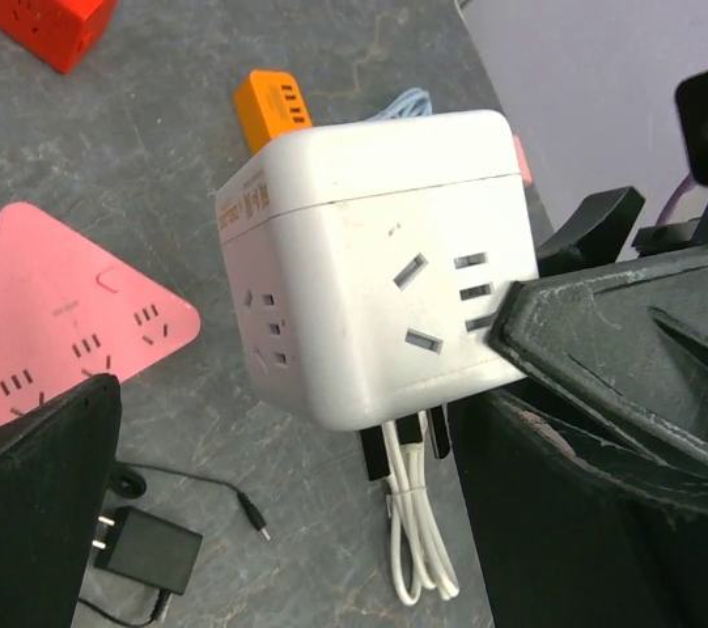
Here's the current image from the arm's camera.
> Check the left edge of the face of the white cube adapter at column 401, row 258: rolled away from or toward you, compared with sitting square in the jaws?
Toward.
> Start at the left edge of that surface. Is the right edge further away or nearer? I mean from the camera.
Further away.
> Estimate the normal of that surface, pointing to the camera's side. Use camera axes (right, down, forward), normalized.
x=0.37, y=0.01, z=-0.93
